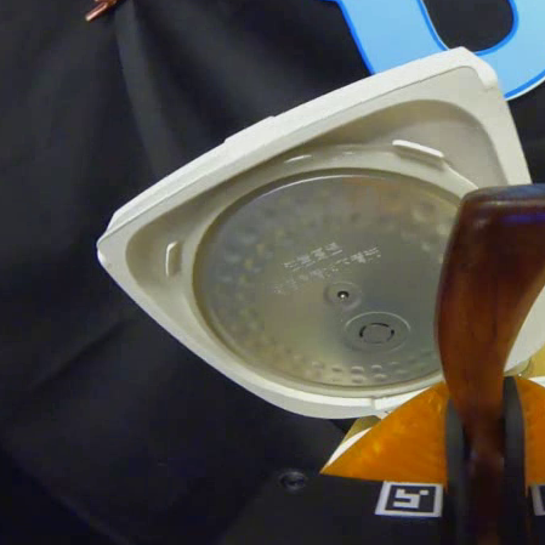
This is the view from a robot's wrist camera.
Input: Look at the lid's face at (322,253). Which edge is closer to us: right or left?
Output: Right
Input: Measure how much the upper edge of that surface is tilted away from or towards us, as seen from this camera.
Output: 33° towards
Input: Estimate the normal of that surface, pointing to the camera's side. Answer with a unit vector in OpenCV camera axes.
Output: [-0.24, 0.59, -0.77]
